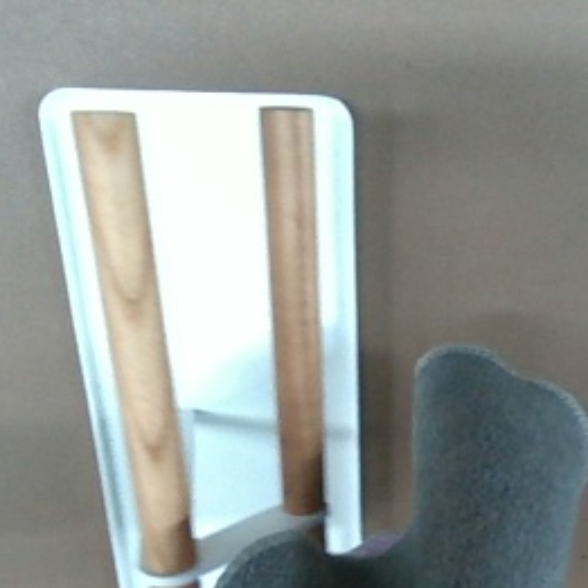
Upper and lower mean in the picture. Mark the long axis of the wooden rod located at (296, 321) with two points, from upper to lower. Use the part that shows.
(285, 108) and (306, 514)
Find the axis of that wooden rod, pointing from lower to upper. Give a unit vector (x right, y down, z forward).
x=-0.03, y=-0.97, z=-0.25
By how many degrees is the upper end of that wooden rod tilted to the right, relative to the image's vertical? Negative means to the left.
-3
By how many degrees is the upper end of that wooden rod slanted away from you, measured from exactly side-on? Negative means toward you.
-17
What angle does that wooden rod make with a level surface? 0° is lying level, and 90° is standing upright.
2 degrees
